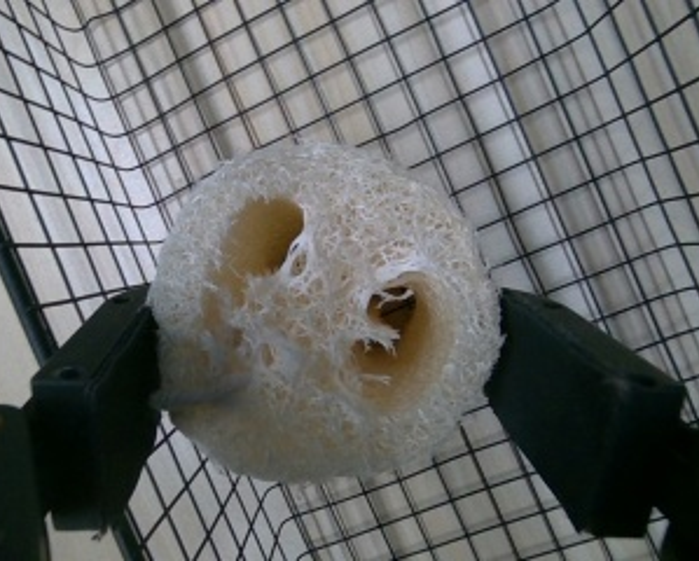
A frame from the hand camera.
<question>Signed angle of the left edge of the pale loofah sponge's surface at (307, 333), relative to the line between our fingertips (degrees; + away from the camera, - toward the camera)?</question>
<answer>2</answer>
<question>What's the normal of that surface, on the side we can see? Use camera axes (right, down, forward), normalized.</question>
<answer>[0.11, -0.09, -0.99]</answer>
